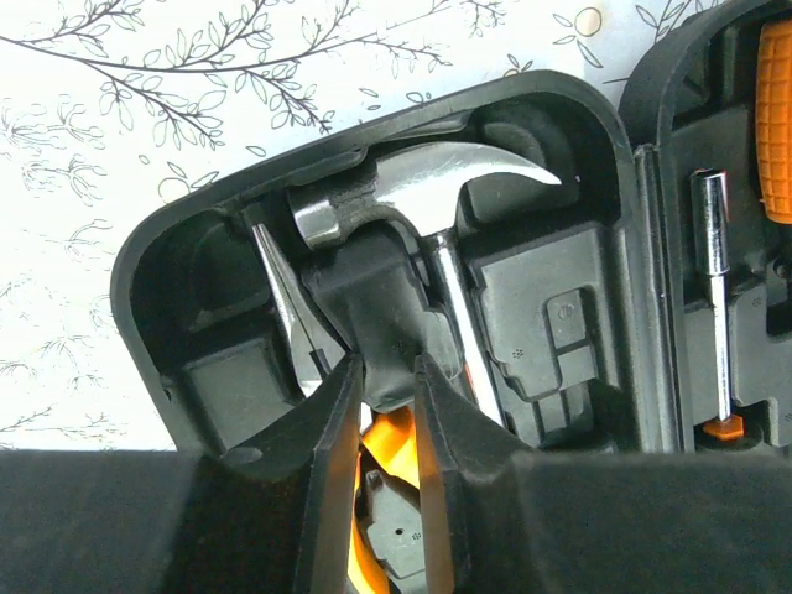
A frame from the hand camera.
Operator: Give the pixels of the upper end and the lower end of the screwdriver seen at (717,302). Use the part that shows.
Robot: (706,169) and (728,439)
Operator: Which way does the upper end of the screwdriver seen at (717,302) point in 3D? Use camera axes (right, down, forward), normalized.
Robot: x=-0.33, y=-0.87, z=-0.36
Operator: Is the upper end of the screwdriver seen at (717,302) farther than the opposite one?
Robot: No
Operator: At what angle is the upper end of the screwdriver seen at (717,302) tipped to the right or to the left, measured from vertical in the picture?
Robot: Left by 5 degrees
